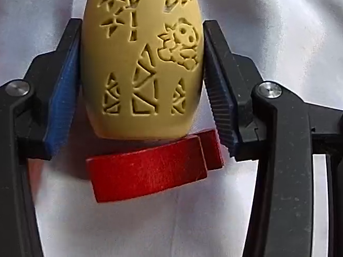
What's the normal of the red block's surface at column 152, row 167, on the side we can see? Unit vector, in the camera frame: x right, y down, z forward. (0.26, -0.05, -0.97)
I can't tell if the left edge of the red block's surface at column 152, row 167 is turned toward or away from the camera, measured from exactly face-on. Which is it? Toward.
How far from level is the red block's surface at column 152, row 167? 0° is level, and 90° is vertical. 4 degrees.
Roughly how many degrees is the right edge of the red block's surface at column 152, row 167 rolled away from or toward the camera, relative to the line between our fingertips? Away by 10 degrees.
